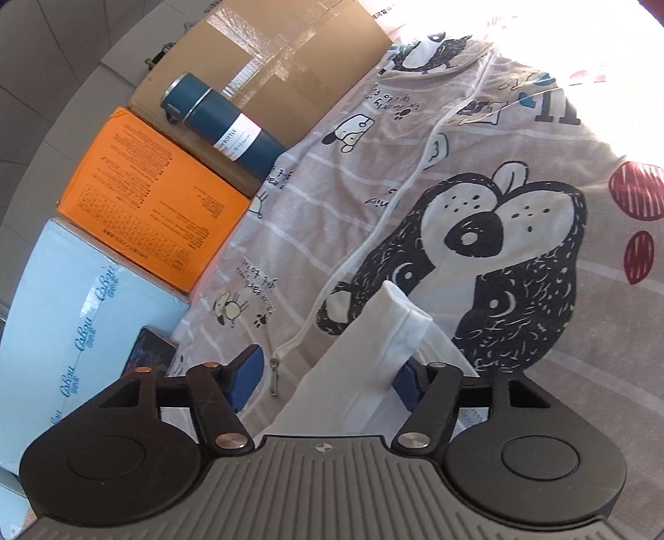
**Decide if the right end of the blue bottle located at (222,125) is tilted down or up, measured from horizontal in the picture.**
Down.

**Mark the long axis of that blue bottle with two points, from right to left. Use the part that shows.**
(274,168) and (170,85)

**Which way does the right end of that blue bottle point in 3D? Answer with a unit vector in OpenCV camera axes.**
[0.64, 0.49, 0.59]

